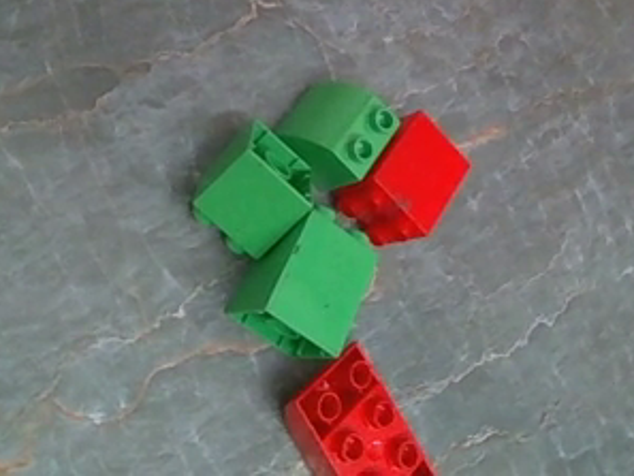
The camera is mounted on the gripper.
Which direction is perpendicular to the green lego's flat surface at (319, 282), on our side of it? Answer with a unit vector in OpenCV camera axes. (0.49, -0.10, -0.86)
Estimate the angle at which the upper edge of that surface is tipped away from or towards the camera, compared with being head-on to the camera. 4° away
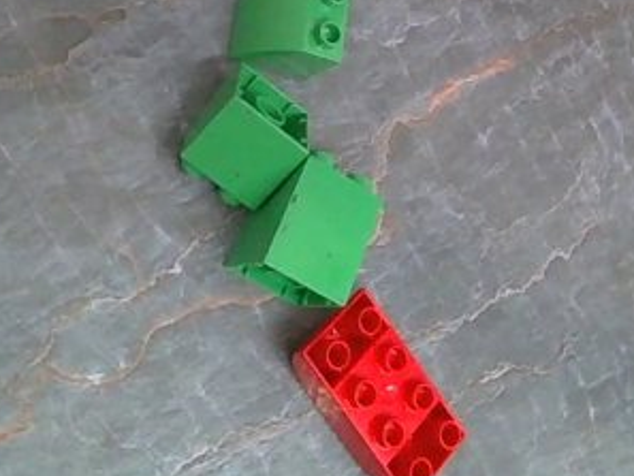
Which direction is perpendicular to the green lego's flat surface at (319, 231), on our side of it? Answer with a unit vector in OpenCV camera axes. (0.47, -0.07, -0.88)
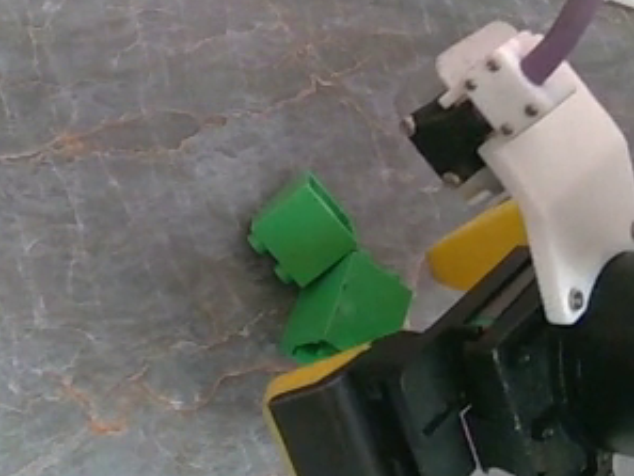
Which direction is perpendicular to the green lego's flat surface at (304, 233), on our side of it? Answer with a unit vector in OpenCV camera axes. (0.01, 0.26, -0.96)
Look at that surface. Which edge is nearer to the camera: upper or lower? Upper
